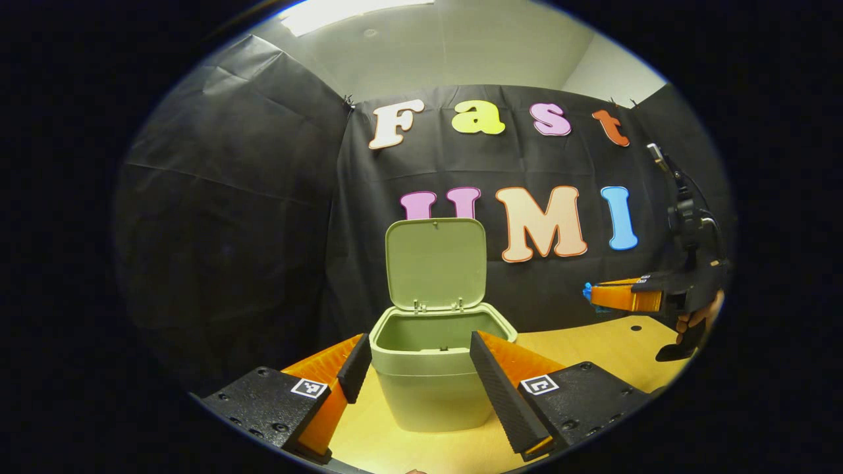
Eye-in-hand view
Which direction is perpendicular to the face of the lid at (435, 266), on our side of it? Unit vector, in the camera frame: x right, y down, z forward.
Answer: (-0.03, 0.13, -0.99)
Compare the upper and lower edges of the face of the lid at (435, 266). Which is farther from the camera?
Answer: Lower.
